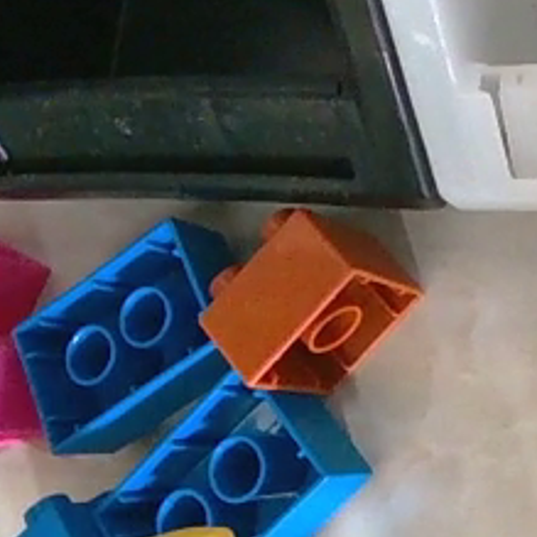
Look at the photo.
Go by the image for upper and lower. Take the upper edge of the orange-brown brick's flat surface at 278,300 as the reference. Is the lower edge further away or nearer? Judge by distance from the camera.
nearer
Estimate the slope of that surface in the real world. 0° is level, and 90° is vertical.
0 degrees
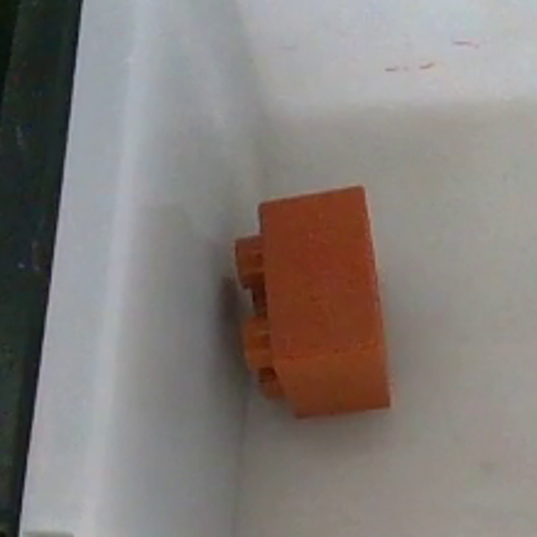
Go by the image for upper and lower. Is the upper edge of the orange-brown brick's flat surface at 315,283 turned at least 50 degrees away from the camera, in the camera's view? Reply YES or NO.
NO
